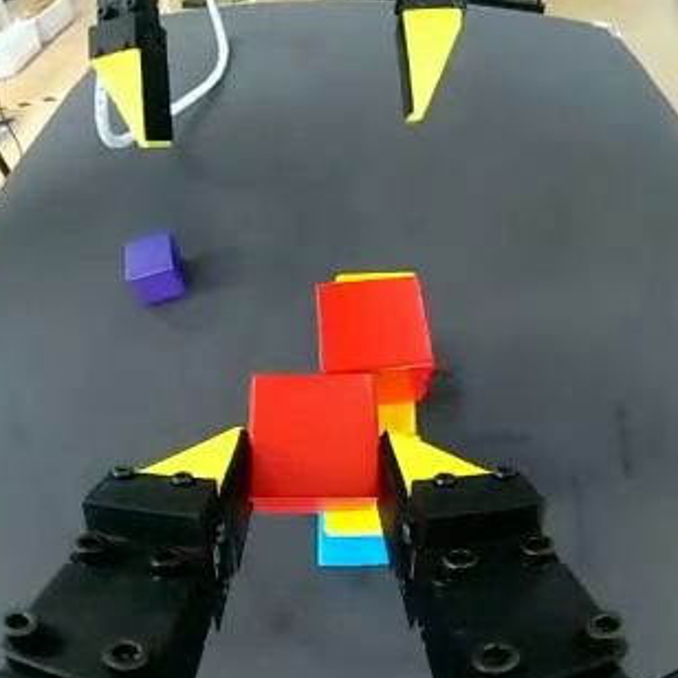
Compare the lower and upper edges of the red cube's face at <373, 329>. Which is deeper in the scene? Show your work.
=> Normal (right, down, forward): x=-0.04, y=-0.43, z=-0.90
Result: the upper edge
